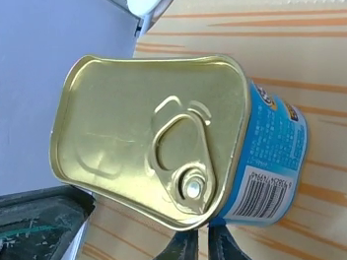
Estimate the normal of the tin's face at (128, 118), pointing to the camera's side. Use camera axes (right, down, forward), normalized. [-0.67, -0.22, -0.70]
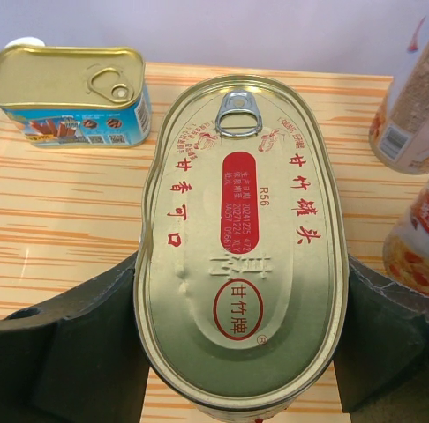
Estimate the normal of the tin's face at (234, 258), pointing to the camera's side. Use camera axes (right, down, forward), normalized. [-0.05, -0.50, -0.86]
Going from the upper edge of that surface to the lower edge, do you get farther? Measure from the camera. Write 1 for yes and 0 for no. 0
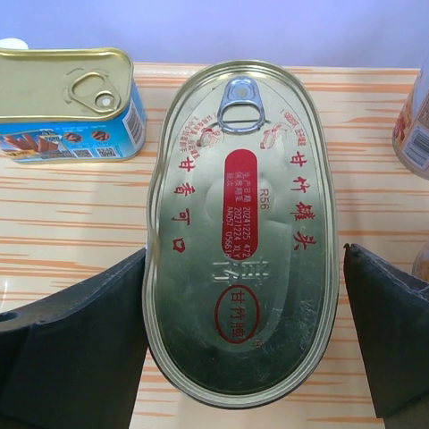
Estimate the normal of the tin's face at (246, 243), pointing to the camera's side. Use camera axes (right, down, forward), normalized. [-0.16, -0.29, -0.94]
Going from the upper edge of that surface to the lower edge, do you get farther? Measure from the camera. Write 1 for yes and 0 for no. 0
